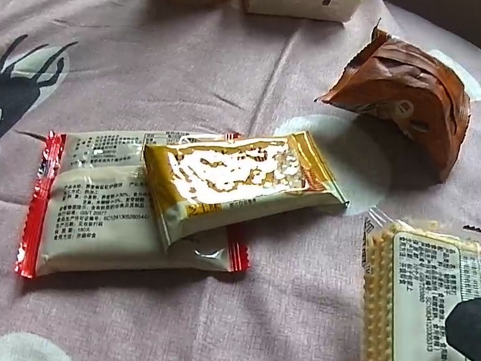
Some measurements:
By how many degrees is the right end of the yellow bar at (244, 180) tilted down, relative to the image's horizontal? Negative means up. -7
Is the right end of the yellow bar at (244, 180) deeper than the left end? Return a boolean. true
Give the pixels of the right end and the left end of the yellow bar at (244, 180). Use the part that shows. (346, 171) and (145, 195)
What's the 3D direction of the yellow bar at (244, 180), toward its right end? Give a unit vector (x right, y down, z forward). x=0.86, y=-0.08, z=0.50
